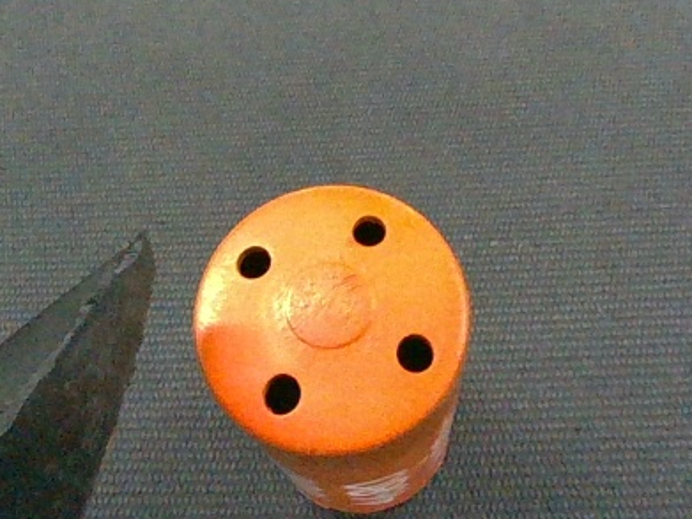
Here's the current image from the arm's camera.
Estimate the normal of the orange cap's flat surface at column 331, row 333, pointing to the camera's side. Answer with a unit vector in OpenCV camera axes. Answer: (-0.04, -0.45, -0.89)
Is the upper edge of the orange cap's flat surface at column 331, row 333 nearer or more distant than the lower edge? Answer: more distant
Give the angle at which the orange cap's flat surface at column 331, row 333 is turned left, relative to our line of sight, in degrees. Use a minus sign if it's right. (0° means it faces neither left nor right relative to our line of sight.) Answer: 3
